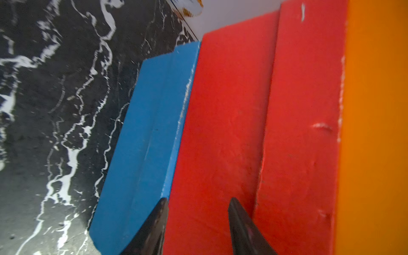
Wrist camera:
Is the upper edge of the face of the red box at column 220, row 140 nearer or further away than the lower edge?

Further away.

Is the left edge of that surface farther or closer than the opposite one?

Farther.

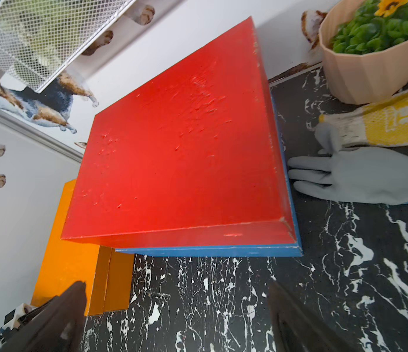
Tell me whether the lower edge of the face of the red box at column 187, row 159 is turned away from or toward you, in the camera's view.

Toward me.

